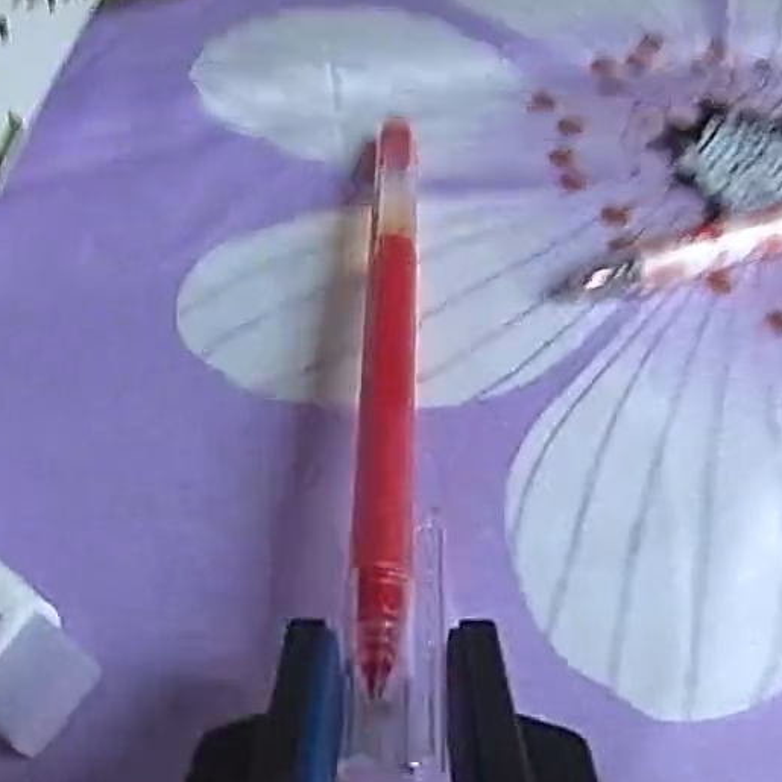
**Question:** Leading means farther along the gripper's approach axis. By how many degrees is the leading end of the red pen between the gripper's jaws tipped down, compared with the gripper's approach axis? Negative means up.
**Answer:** -39

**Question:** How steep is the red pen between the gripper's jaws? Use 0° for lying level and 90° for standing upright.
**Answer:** 5°

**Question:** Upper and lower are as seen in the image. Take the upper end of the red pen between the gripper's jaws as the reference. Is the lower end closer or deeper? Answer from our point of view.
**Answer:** closer

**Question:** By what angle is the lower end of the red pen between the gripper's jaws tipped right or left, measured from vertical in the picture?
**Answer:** 2° left

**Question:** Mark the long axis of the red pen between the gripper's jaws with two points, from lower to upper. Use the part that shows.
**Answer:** (378, 697) and (394, 119)

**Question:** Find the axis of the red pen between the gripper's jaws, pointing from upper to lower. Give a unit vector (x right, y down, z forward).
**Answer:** [-0.02, 0.80, -0.60]

